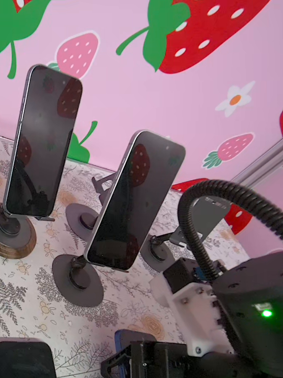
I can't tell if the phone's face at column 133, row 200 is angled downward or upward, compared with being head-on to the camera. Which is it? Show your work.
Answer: Normal (right, down, forward): (0.60, 0.23, -0.77)
Result: down
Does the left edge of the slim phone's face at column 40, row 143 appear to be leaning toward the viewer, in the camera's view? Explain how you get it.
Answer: Normal (right, down, forward): (0.75, 0.23, -0.62)
Result: yes
